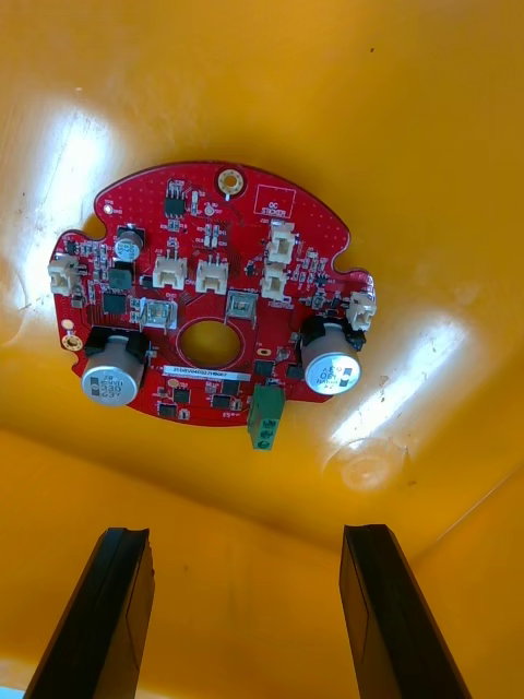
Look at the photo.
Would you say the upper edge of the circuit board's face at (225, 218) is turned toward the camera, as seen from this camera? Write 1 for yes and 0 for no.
1
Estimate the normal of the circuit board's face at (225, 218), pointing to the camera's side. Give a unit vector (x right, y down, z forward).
x=0.04, y=0.61, z=-0.79
